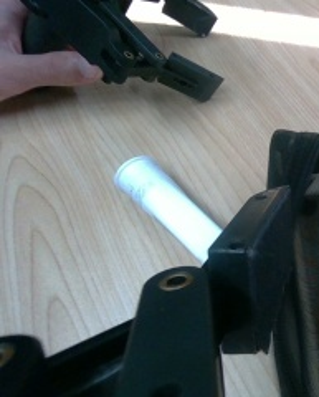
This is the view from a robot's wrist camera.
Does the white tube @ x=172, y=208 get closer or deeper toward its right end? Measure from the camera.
closer
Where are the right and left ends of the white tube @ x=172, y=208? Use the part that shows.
x=216, y=250 and x=124, y=162
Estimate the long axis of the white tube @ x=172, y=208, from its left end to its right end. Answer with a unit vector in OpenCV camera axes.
(0.54, 0.57, -0.62)
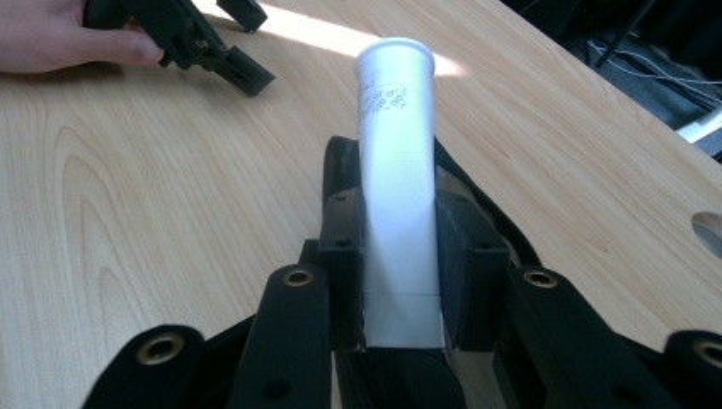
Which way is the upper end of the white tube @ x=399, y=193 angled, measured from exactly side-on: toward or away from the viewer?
away
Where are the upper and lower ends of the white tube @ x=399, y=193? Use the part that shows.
x=393, y=37 and x=403, y=346
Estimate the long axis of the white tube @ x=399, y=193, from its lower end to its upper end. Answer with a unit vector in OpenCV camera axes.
(0.00, -0.95, 0.30)
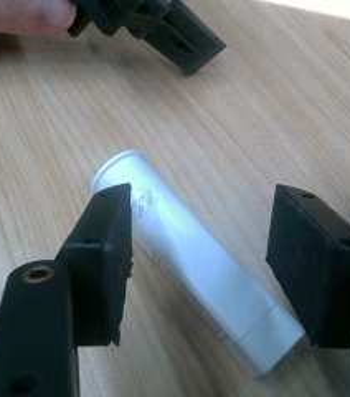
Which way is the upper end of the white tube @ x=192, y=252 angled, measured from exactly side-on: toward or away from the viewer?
away
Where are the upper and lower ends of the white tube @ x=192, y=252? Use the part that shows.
x=114, y=156 and x=280, y=359
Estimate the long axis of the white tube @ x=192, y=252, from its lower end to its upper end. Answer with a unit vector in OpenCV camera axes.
(-0.61, -0.71, 0.35)
